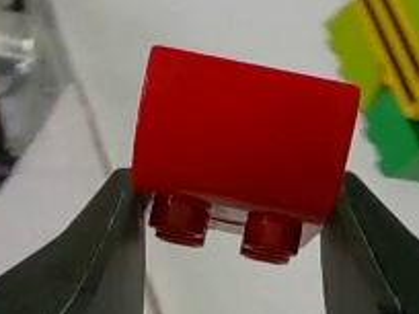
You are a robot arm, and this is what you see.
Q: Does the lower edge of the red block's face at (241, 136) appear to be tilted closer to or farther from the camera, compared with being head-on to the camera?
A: Farther from the camera
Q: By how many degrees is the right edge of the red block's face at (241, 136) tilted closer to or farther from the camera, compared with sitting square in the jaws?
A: Closer to the camera by 4 degrees
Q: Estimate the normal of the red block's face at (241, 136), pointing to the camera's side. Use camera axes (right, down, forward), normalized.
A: x=-0.11, y=0.19, z=-0.98
